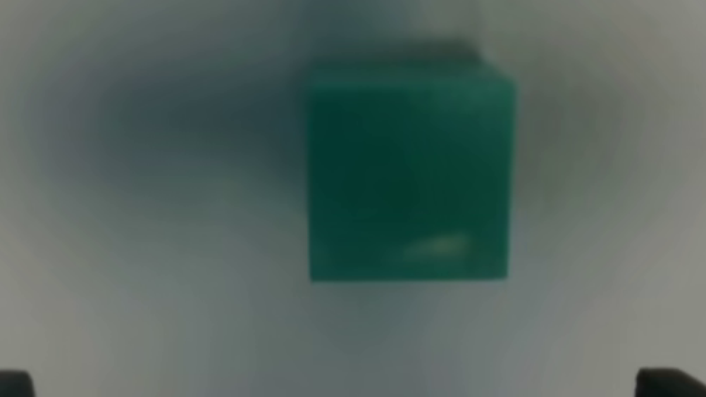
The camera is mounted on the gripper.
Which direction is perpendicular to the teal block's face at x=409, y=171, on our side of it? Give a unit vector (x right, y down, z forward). [-0.04, 0.26, -0.96]
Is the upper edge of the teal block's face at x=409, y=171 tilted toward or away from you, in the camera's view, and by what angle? toward by 13 degrees
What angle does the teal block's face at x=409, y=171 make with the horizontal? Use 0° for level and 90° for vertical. 2 degrees
